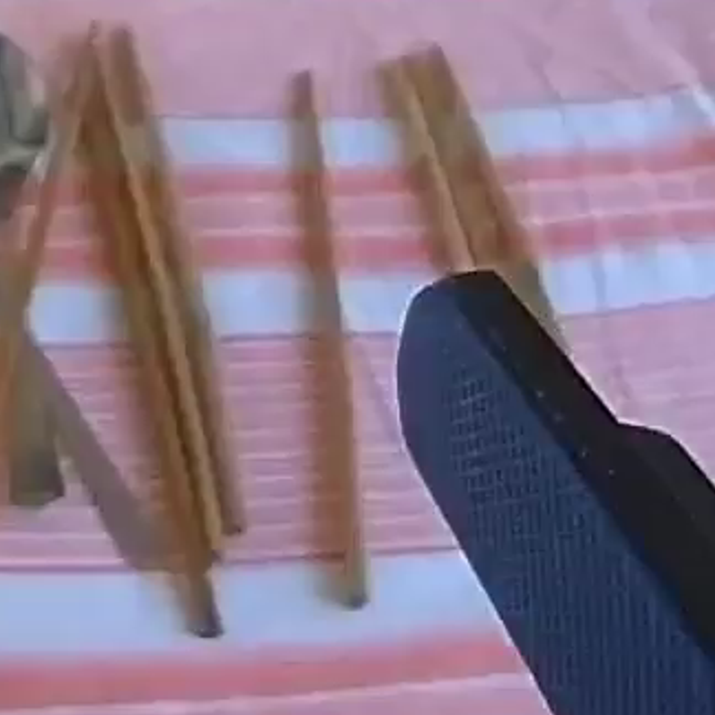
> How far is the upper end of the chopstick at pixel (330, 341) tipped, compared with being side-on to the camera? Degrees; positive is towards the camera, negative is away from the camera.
-44
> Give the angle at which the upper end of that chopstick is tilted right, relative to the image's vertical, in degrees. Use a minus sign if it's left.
-6
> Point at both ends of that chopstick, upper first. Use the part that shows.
(297, 72) and (350, 609)
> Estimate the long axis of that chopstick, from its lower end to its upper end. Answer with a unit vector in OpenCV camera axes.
x=-0.11, y=-0.75, z=0.65
